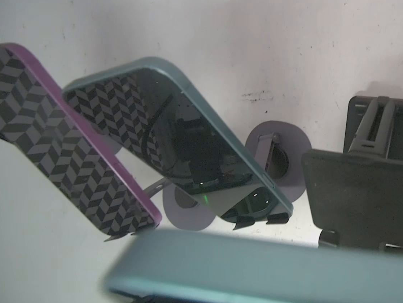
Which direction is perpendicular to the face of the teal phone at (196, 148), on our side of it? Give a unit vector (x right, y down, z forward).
x=-0.31, y=0.73, z=-0.60
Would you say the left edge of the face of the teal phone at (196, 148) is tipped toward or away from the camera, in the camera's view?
Away.
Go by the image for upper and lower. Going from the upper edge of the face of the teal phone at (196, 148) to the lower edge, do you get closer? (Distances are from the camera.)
No.
